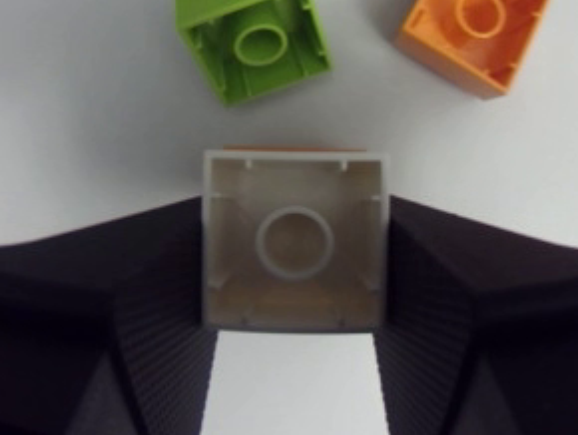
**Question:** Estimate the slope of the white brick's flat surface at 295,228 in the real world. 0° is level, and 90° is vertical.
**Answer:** 7°

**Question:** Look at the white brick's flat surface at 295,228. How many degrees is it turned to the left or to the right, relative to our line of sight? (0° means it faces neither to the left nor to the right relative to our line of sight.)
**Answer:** 0°

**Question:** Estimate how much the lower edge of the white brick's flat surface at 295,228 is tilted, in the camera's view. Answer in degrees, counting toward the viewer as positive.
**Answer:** -5

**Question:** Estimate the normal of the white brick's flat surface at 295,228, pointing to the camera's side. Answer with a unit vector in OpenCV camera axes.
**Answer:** [-0.01, 0.06, -1.00]

